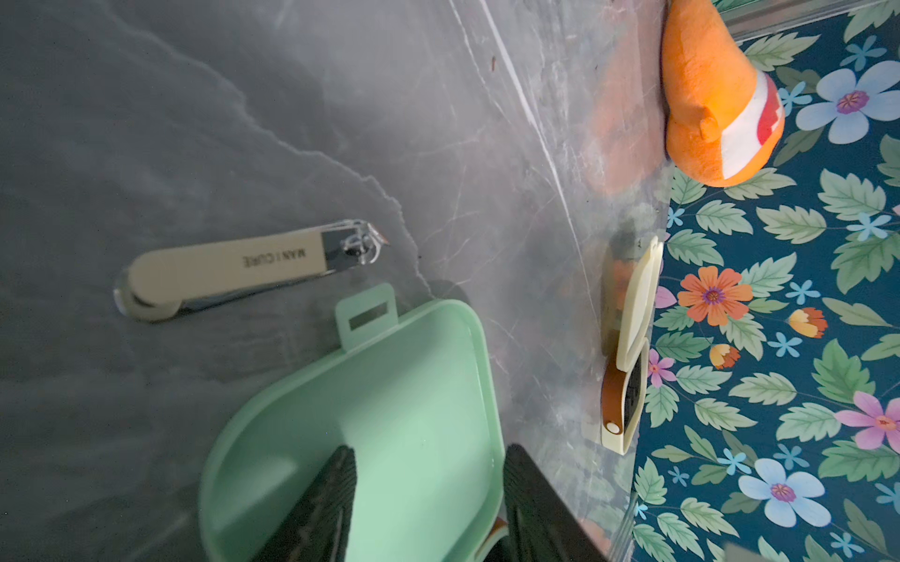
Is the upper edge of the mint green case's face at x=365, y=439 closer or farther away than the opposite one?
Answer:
Closer
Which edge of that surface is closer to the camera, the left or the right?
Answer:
The left edge
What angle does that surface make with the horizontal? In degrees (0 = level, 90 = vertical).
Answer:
2 deg
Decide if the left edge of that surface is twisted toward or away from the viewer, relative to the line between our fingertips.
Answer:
Toward the viewer
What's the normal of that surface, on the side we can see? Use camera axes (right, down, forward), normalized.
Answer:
x=0.76, y=0.08, z=-0.64
